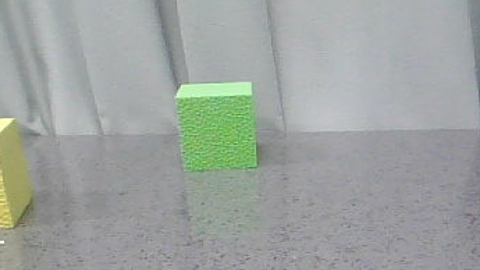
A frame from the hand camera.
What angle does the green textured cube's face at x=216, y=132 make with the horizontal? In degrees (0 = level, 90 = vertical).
89 deg
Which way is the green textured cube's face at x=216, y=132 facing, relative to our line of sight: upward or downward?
down
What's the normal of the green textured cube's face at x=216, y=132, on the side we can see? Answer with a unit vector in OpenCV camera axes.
(0.02, 0.25, -0.97)
